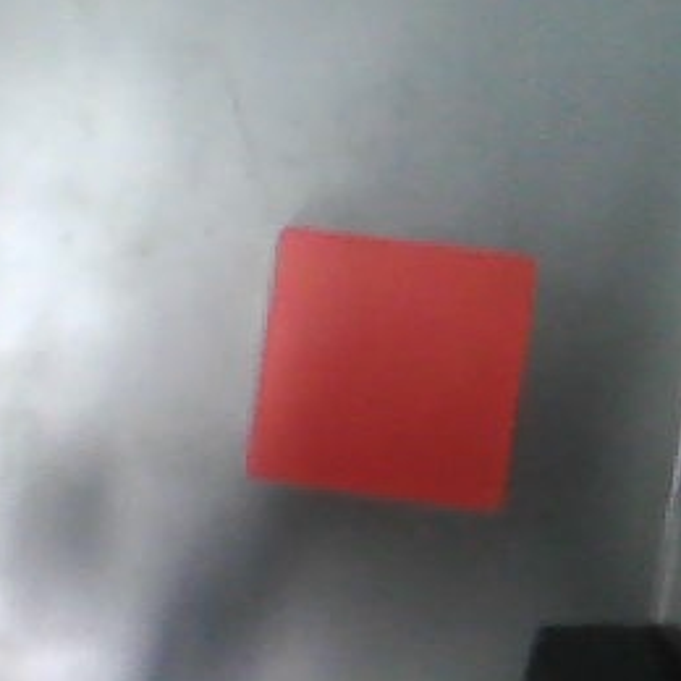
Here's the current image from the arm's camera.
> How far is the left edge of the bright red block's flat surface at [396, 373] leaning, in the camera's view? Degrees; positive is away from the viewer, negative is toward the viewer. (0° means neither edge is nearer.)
-6
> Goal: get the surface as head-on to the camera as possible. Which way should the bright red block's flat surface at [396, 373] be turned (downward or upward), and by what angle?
Turn it 1 degree down
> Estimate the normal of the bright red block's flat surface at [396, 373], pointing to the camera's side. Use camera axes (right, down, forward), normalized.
(0.06, -0.05, -1.00)
